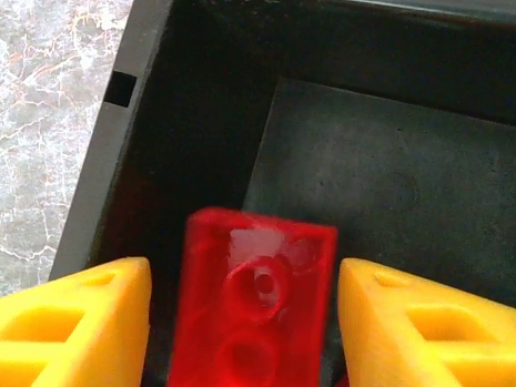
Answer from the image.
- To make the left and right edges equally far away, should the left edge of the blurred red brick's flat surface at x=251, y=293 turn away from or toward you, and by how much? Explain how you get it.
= Normal (right, down, forward): [-0.05, 0.06, -1.00]
Result: turn it toward me by 4 deg
